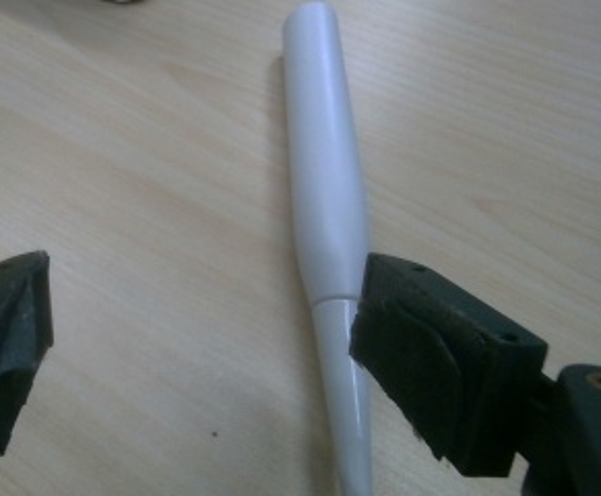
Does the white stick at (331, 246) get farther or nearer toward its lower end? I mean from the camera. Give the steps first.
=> Ends: lower (351, 495); upper (309, 1)
Axis, upper to lower (right, down, forward): x=0.04, y=0.87, z=-0.49
Result: Nearer.
